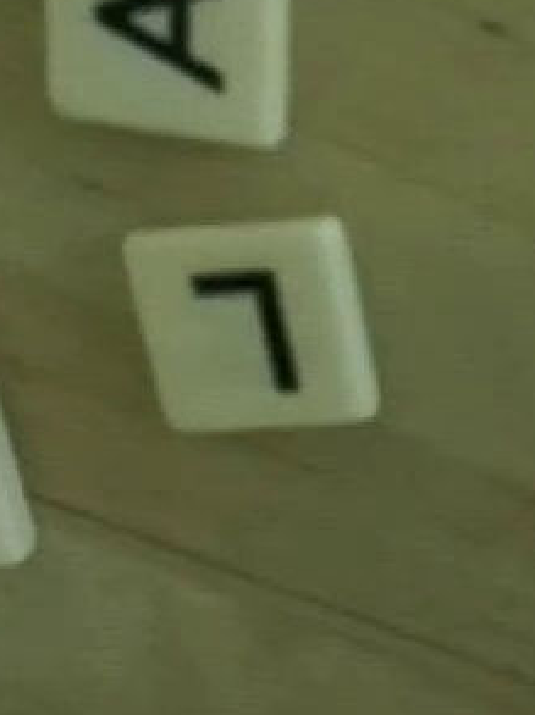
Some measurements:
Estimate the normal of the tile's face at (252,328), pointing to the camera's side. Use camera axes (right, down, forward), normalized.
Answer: (-0.31, 0.28, -0.91)
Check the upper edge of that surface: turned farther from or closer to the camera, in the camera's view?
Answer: closer
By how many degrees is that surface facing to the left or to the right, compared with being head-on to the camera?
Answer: 19 deg left
